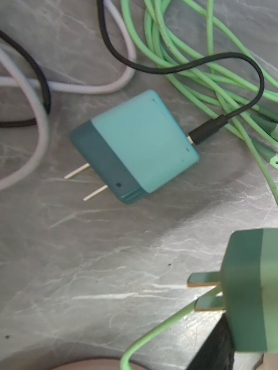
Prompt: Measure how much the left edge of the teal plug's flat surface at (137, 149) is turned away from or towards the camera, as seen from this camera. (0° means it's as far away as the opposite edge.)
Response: Away by 14°

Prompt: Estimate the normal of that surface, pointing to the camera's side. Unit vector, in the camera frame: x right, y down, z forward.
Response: (-0.23, 0.09, -0.97)

